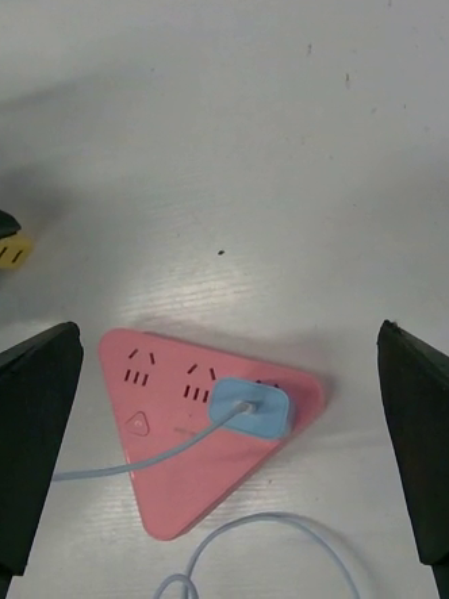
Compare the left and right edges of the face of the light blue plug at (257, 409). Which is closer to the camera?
The right edge.

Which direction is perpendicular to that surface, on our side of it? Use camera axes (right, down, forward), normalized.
x=-0.26, y=-0.18, z=-0.95

